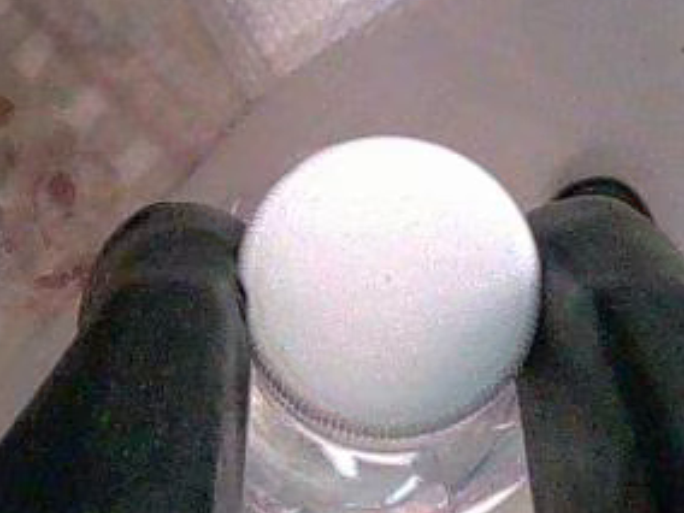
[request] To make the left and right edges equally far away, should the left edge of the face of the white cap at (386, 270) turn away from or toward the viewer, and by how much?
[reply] 0°
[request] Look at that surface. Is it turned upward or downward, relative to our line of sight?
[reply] Up
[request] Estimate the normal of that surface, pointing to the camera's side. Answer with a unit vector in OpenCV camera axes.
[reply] (-0.04, -0.18, -0.98)
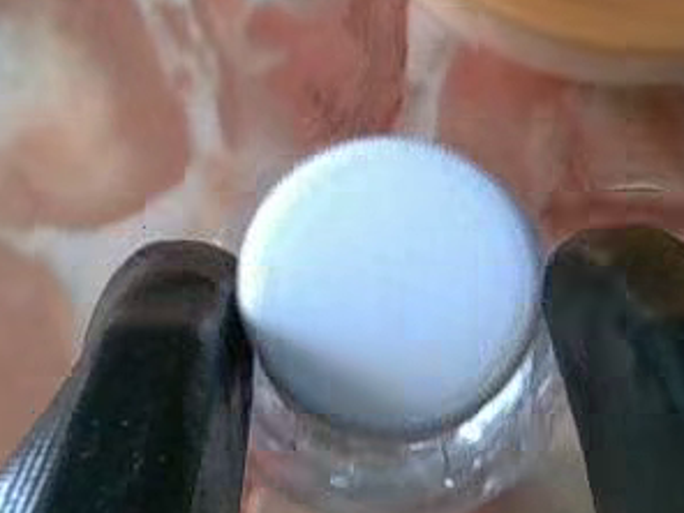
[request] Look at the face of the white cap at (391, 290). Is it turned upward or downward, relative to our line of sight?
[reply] Up
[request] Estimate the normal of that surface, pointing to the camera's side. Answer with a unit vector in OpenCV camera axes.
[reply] (-0.02, -0.33, -0.94)
